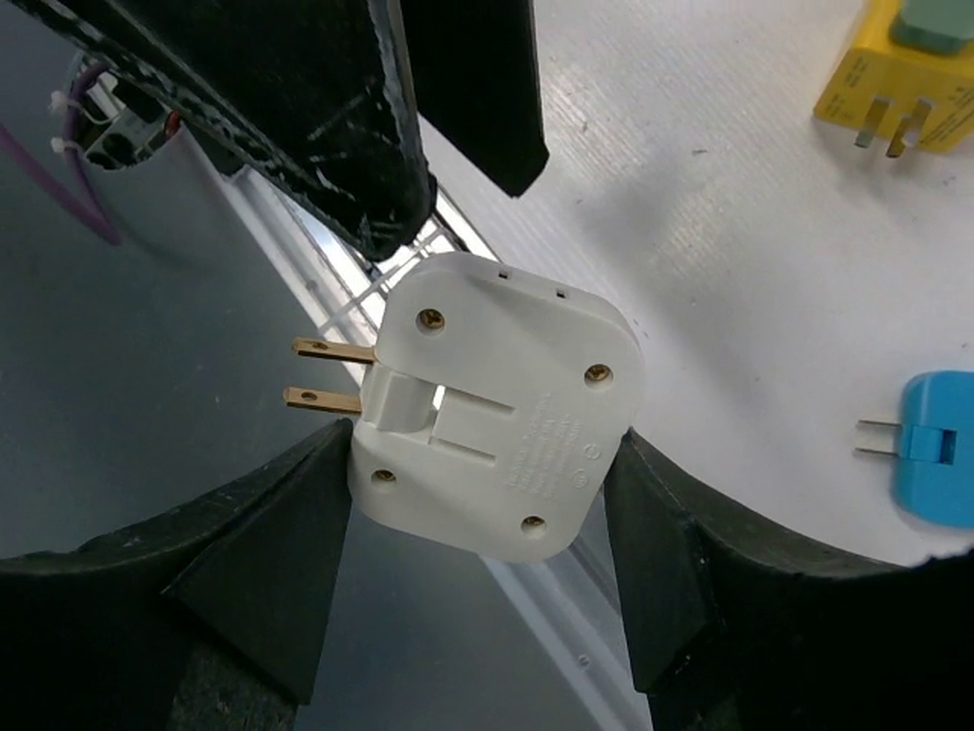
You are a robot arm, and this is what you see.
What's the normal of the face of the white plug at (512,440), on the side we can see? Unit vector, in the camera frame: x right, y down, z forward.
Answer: [-0.06, 0.38, -0.92]
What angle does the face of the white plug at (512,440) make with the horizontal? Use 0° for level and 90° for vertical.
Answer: 27°
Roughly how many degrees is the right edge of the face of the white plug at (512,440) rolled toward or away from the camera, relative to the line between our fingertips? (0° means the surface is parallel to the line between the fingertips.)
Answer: 2° toward
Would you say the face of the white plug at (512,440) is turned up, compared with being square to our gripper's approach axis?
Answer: yep
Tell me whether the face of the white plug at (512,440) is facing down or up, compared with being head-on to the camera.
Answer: down
